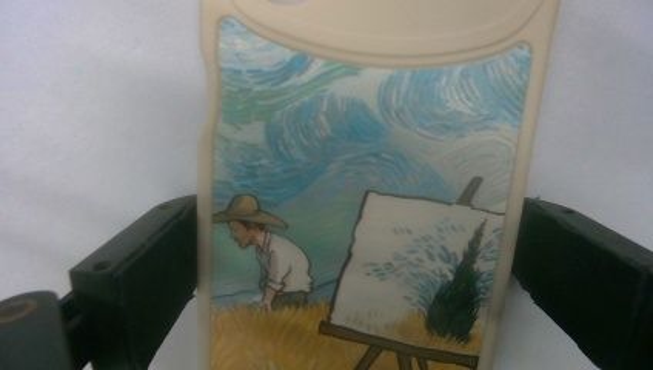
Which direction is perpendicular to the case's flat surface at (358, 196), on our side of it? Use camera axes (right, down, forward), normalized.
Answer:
x=0.01, y=0.13, z=-0.99
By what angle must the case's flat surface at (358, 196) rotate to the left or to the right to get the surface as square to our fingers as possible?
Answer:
0 deg
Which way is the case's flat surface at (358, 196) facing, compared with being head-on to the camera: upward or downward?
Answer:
downward
